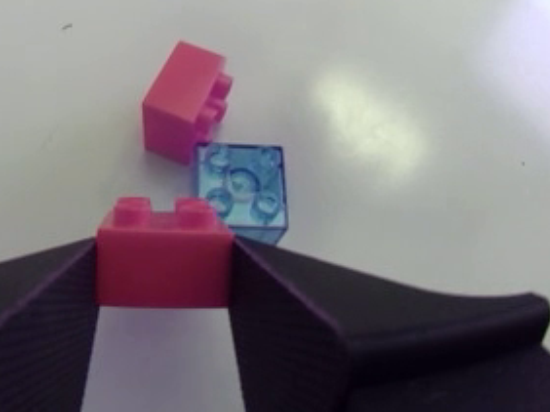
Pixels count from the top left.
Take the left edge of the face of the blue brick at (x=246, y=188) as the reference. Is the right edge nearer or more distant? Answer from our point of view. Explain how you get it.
Normal (right, down, forward): [0.25, -0.35, -0.90]
Result: more distant
